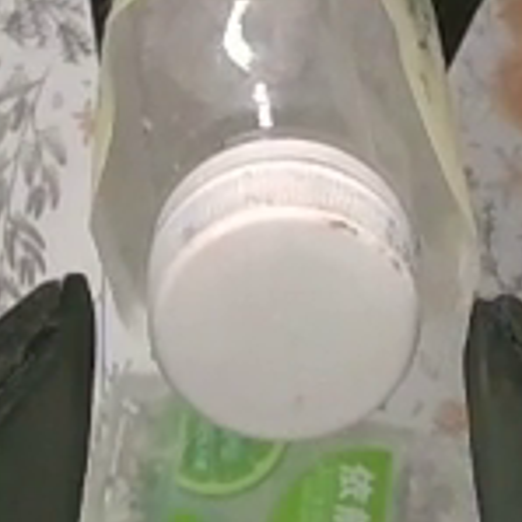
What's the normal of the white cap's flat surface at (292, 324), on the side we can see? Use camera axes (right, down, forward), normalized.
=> x=0.00, y=0.33, z=-0.94
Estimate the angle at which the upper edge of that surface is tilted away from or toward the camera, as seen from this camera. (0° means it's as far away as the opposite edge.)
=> toward by 22 deg
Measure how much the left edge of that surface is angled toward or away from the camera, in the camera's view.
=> toward by 1 deg
